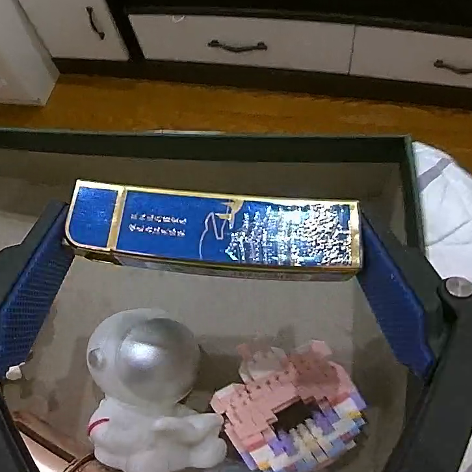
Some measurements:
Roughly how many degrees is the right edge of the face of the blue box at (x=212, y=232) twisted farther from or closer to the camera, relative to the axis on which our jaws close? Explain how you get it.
Normal (right, down, forward): x=0.02, y=-0.32, z=-0.95
Line between the fingertips: x=1.00, y=-0.01, z=0.07
Result: Closer by 3 deg
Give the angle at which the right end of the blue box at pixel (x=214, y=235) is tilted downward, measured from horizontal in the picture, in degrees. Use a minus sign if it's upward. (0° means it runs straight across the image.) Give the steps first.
Ends: right (x=362, y=246); left (x=68, y=212)
Result: 7
